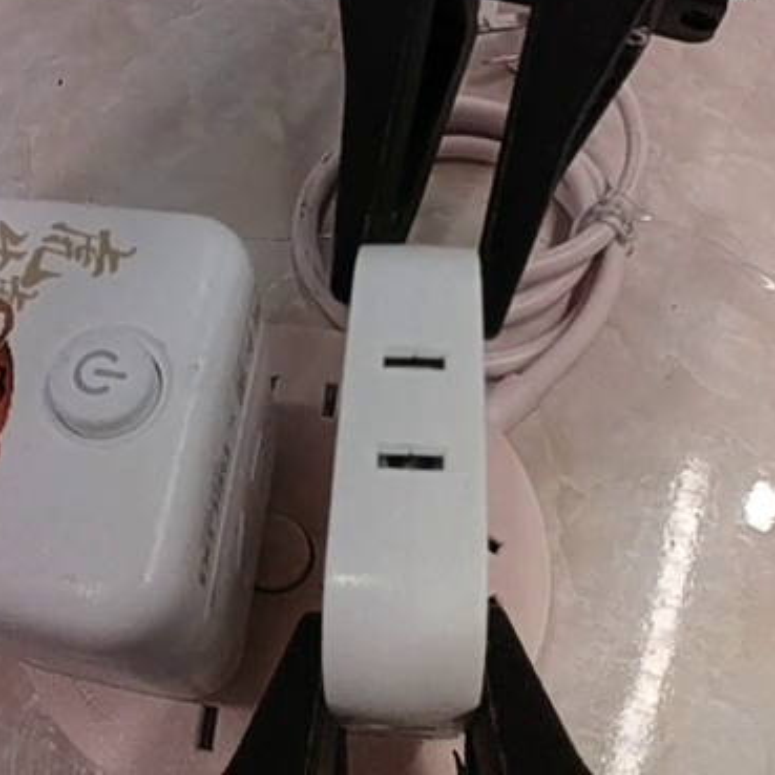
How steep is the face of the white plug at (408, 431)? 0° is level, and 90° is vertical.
2°
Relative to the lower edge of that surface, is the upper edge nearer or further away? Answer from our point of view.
further away
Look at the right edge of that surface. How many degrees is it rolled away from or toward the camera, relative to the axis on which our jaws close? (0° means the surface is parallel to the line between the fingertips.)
away by 2°
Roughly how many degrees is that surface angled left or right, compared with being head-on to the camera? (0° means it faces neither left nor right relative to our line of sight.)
right by 2°
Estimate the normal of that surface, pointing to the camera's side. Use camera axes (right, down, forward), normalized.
(0.00, -0.51, -0.86)
